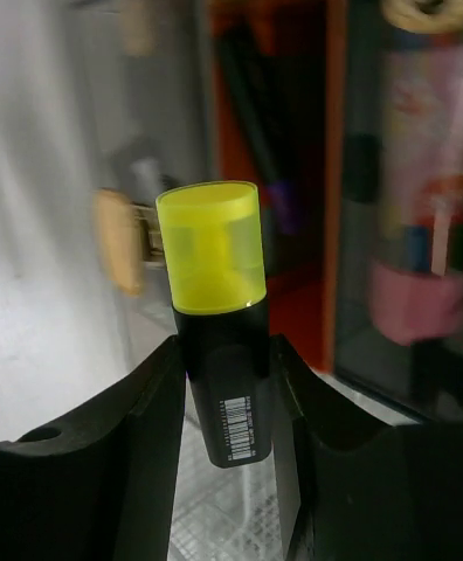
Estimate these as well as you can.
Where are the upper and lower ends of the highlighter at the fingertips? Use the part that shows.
<197, 184> and <243, 464>

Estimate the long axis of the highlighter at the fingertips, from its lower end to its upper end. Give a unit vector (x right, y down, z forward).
x=-0.13, y=-0.89, z=-0.43

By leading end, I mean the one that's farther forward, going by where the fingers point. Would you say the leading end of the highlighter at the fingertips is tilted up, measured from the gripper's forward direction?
yes

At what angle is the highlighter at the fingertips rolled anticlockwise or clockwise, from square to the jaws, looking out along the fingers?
anticlockwise by 6 degrees

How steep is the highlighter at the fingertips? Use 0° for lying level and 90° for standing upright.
2 degrees

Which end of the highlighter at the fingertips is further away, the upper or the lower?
lower

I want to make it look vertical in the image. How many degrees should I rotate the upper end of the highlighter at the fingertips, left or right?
turn it right by 9 degrees

